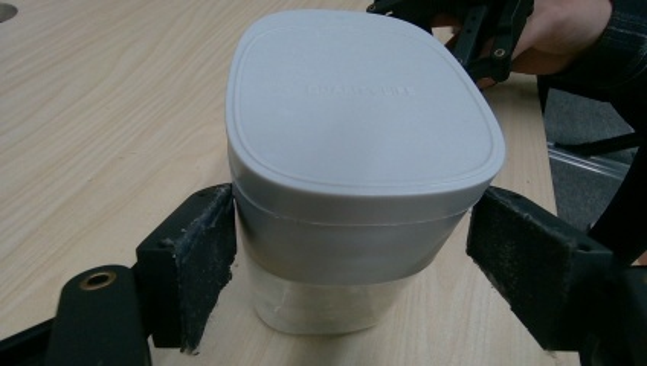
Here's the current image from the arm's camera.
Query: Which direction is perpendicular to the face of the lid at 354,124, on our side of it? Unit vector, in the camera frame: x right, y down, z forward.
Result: x=0.11, y=-0.58, z=-0.81
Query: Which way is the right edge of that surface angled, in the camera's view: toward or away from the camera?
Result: away from the camera
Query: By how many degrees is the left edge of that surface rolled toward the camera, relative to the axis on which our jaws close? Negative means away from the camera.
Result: 6
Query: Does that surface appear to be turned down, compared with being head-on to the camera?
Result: no
